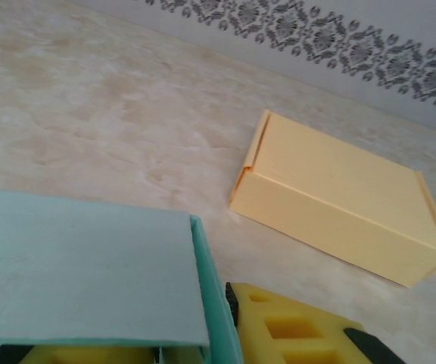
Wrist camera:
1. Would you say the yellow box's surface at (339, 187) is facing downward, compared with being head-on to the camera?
No.
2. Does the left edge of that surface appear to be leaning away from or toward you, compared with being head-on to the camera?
Toward me.
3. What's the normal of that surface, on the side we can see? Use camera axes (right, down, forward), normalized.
x=0.29, y=-0.71, z=-0.64
